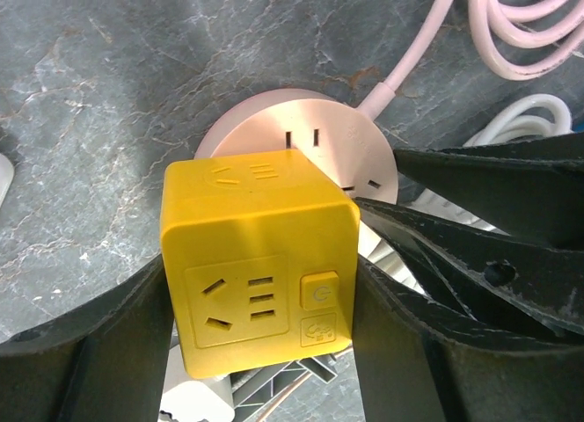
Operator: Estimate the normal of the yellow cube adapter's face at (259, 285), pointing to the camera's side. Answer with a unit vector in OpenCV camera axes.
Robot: (0.25, 0.37, -0.89)
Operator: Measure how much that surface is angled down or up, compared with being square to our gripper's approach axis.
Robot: 28 degrees up
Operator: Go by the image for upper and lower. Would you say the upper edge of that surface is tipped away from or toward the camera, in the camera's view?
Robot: toward
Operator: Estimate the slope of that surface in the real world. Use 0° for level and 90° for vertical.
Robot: 3 degrees
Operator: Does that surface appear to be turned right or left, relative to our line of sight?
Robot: right
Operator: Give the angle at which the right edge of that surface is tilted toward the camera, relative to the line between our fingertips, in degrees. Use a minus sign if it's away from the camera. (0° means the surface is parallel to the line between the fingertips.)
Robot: -11
